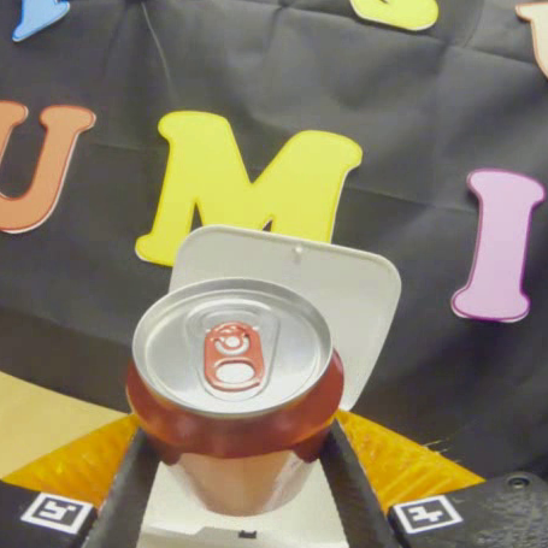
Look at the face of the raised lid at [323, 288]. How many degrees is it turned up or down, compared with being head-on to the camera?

down by 18 degrees

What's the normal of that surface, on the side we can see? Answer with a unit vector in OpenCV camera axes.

(0.03, 0.26, -0.96)

